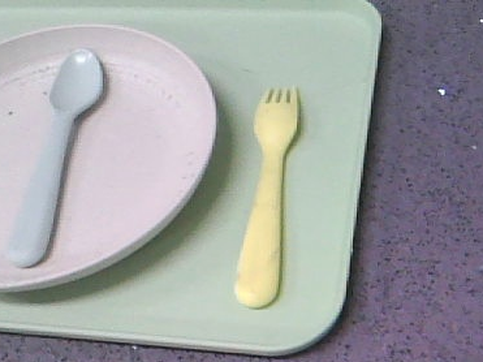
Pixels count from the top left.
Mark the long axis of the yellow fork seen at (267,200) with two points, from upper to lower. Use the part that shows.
(279,86) and (256,308)

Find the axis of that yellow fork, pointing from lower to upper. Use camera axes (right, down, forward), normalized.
x=0.11, y=-0.75, z=0.65

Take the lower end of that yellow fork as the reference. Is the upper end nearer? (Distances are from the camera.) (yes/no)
No

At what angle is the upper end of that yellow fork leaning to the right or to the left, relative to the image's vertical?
Right by 6 degrees

